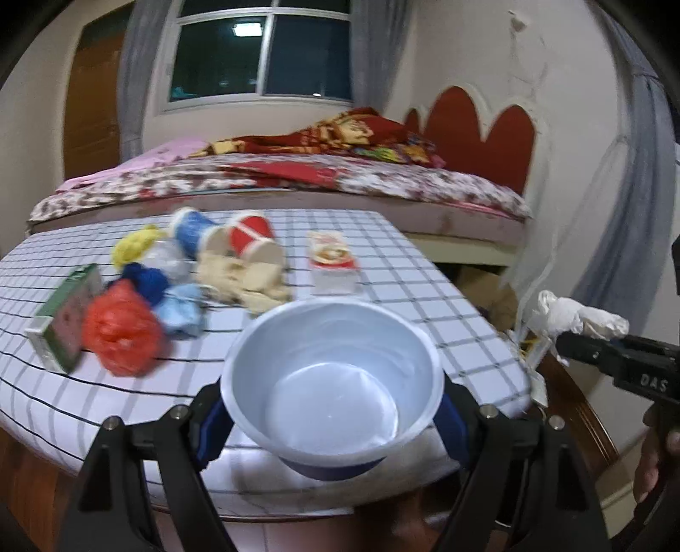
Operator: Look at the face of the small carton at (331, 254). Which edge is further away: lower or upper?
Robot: upper
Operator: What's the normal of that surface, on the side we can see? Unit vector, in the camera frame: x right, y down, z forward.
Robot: (0.03, -0.84, -0.53)
